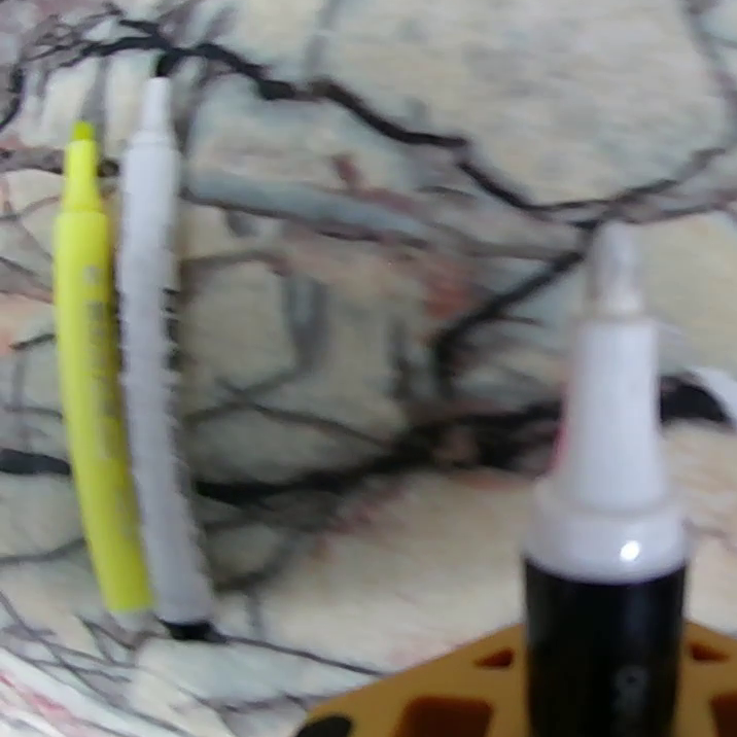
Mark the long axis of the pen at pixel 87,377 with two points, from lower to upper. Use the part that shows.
136,626 and 87,122
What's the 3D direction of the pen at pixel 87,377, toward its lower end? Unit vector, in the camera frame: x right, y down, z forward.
(0.15, 0.99, -0.08)
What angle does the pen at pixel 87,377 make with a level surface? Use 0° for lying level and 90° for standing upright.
2°
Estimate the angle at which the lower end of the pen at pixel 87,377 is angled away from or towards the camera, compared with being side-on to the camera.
Towards by 7°
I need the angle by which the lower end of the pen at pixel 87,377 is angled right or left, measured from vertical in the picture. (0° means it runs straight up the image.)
Right by 6°
